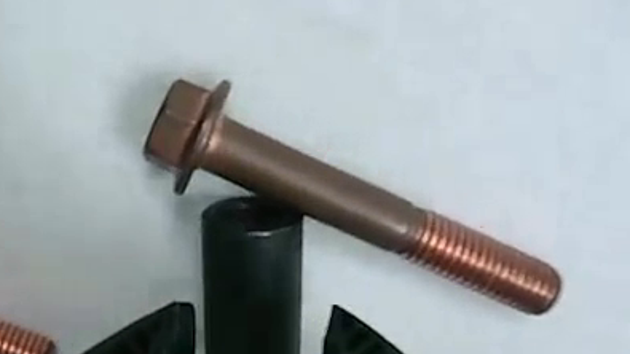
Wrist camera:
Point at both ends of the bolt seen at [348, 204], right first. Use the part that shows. [559, 296] and [154, 118]
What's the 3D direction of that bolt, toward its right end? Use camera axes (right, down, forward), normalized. (0.90, 0.40, 0.19)
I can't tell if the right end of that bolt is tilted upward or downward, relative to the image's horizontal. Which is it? Downward.
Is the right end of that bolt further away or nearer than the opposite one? Further away.
